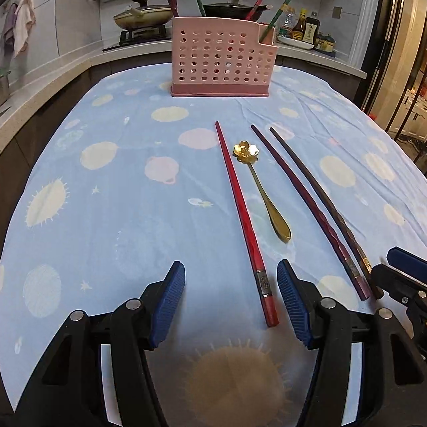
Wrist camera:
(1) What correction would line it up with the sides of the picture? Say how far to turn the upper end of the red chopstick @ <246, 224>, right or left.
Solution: turn it right by 16 degrees
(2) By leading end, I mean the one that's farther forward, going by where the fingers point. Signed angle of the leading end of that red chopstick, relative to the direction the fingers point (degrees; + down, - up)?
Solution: -38
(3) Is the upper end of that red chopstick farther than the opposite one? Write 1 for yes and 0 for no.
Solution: 1
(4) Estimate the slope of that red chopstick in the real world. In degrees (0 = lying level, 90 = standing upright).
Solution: 1 degree
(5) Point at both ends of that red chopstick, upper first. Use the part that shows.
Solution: <216, 121> and <274, 326>
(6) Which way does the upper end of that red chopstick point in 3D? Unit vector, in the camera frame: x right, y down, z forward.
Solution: x=-0.14, y=-0.80, z=0.59
